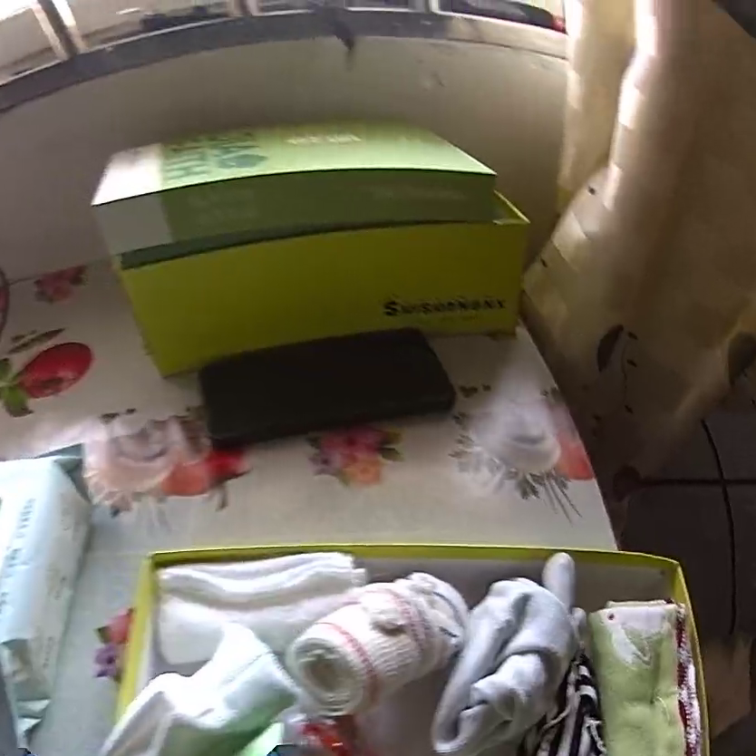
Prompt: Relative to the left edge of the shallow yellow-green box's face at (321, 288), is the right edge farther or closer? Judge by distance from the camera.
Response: Farther.

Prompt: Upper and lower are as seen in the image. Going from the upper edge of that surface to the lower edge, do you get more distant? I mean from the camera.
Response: Yes.

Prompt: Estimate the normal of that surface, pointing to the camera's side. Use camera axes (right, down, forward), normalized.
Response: (0.24, 0.67, -0.70)

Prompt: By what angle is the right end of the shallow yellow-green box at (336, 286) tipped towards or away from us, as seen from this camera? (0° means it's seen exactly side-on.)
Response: 10° away.

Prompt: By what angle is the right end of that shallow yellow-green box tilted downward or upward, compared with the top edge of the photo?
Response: 7° up.

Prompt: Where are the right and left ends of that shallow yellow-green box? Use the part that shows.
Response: (538, 276) and (135, 325)

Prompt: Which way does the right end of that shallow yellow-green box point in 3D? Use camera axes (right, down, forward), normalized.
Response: (0.97, -0.15, 0.19)

